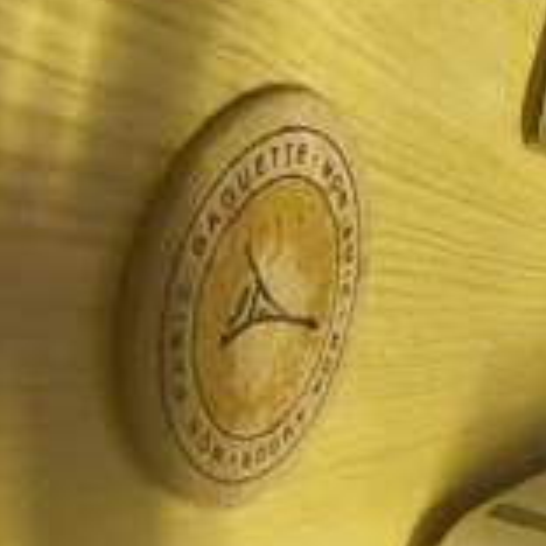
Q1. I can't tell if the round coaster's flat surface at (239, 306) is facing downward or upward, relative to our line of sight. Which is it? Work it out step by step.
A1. Normal (right, down, forward): x=0.84, y=0.18, z=-0.52
Result: Down

